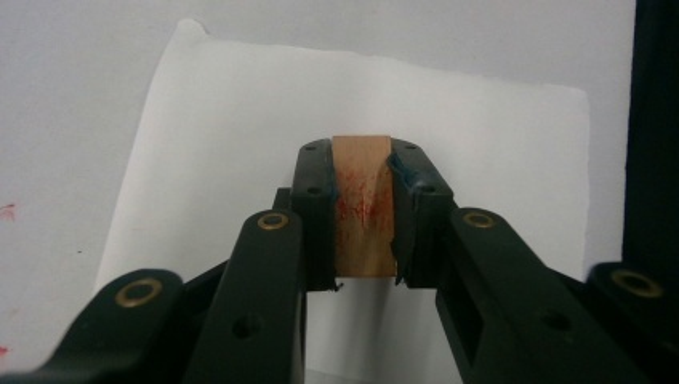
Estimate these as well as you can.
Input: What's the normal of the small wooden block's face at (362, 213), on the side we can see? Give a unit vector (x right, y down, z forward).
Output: x=-0.03, y=-0.07, z=-1.00
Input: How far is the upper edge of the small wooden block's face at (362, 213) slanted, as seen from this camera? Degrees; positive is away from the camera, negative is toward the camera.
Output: 0
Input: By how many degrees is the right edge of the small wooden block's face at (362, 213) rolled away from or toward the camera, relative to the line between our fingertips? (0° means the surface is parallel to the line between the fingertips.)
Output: Toward the camera by 2 deg.
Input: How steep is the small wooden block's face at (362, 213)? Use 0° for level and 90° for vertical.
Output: 5 deg.
